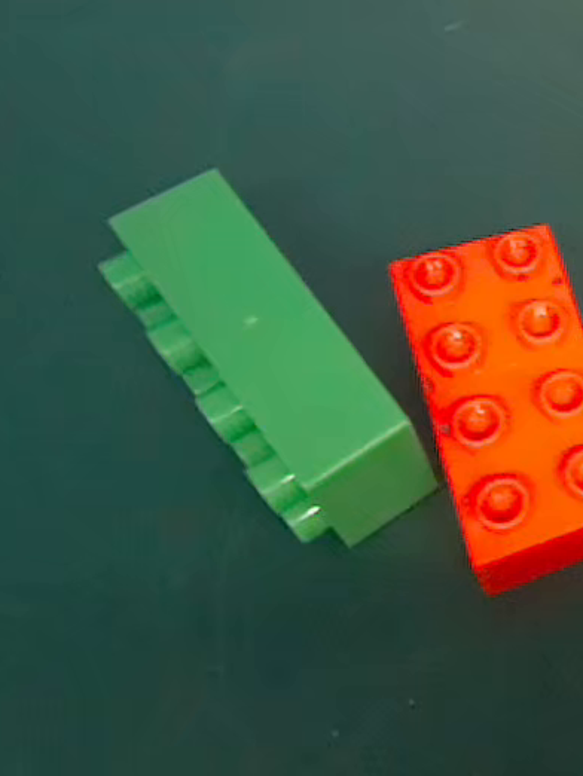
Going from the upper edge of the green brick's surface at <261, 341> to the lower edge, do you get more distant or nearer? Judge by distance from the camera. Nearer.
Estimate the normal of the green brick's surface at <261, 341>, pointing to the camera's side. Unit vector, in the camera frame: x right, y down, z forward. [-0.27, -0.41, -0.87]
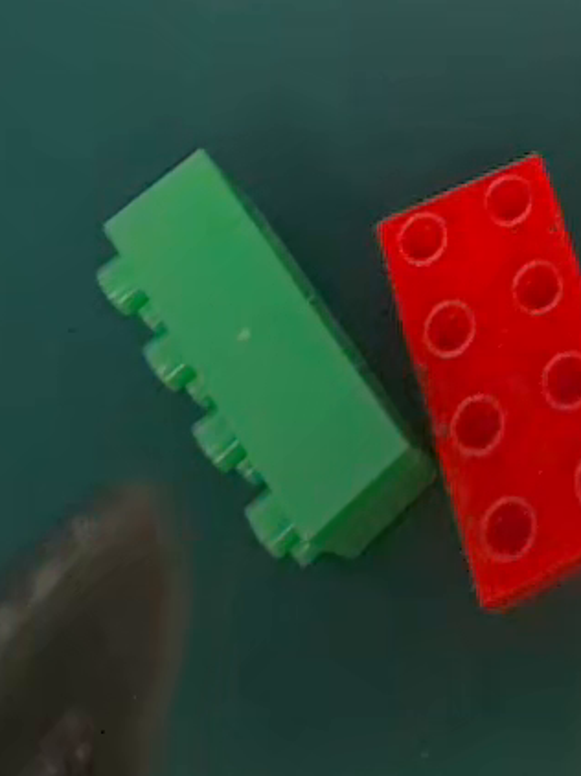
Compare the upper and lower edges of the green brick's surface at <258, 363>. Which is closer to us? Lower.
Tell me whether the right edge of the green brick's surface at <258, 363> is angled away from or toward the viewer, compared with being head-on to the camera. Toward.
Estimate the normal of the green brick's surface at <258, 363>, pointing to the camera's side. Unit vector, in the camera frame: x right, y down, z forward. [-0.28, -0.17, -0.94]
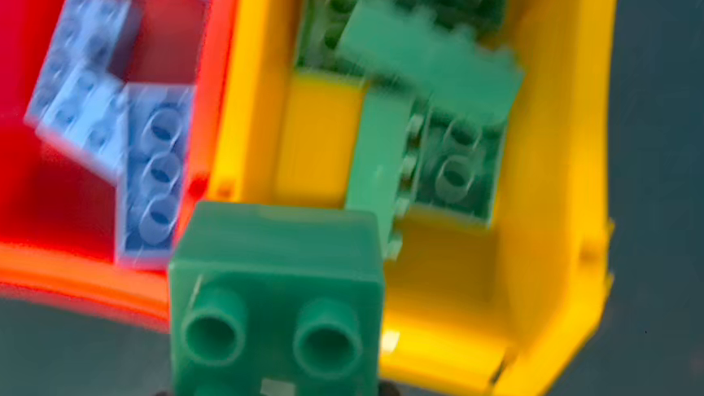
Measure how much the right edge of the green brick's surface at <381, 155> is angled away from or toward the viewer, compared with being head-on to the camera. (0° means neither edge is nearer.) Toward by 1°.
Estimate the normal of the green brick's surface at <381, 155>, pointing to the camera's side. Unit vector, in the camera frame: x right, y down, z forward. [-0.06, -0.01, -1.00]
